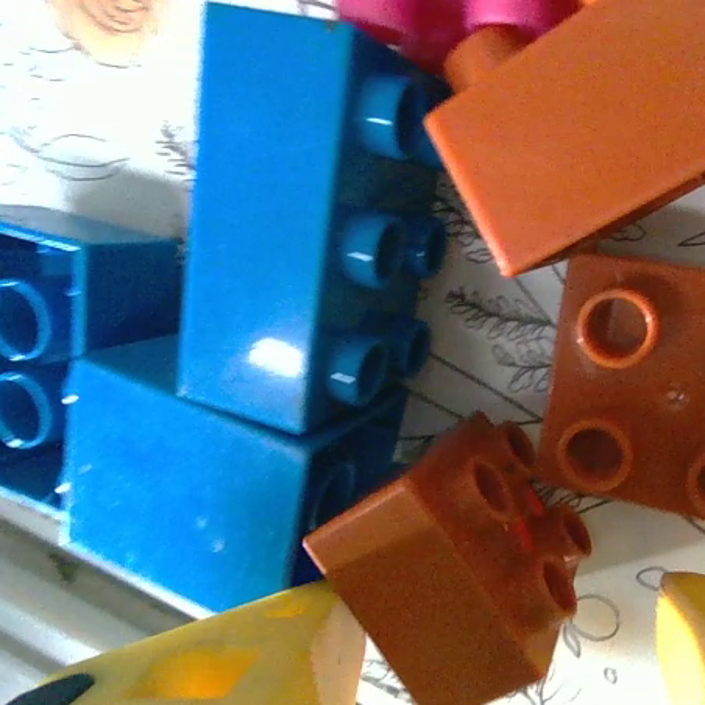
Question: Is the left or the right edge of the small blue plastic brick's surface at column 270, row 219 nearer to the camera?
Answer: Right

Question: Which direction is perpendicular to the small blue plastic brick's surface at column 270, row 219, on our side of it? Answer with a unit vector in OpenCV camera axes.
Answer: (-0.45, 0.22, -0.86)

